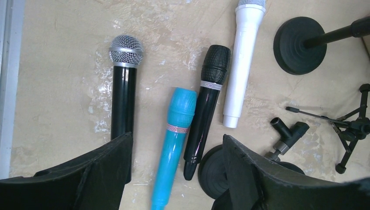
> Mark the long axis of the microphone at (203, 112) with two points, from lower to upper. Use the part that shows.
(186, 180) and (220, 45)
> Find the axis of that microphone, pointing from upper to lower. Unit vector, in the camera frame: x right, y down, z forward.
x=-0.23, y=0.97, z=0.11
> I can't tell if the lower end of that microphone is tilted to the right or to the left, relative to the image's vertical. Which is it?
to the left
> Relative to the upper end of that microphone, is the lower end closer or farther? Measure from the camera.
farther
